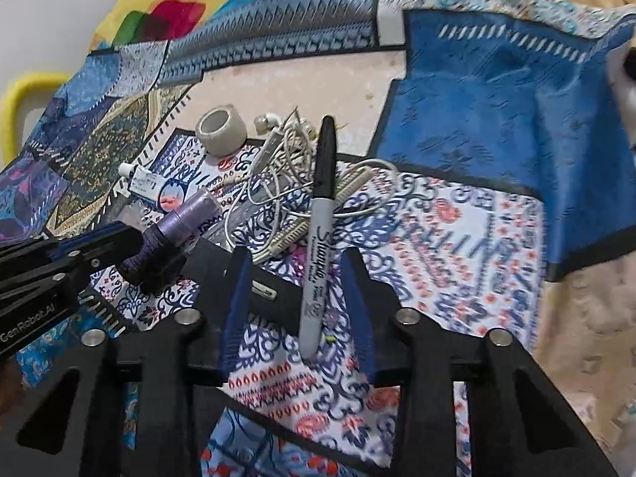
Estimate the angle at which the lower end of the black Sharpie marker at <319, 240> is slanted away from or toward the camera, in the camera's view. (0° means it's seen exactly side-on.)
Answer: 9 deg toward the camera
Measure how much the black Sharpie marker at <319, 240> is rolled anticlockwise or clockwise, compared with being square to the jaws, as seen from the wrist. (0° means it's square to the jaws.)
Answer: 7 deg clockwise
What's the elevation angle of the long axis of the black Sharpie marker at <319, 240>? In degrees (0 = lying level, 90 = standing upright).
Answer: 16 deg
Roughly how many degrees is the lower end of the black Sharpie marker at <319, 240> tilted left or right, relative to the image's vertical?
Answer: 5 deg left
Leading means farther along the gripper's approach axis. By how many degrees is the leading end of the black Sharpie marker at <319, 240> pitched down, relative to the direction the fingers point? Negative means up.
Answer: -57
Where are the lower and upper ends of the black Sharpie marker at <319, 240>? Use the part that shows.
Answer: <306, 364> and <328, 115>
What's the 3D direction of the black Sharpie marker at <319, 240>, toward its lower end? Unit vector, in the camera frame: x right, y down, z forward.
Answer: x=-0.08, y=0.99, z=-0.14
